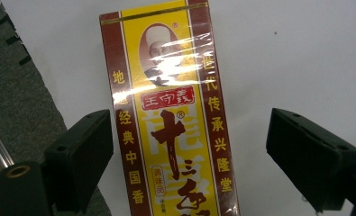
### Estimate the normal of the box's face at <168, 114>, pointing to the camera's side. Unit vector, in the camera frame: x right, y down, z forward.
x=0.00, y=0.02, z=-1.00

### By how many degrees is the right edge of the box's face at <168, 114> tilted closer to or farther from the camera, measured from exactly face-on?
2 deg closer to the camera

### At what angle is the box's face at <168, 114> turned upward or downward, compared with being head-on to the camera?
3 deg downward

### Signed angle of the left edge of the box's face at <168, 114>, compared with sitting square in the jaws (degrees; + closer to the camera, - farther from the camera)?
-2

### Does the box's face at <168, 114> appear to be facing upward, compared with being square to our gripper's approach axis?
yep

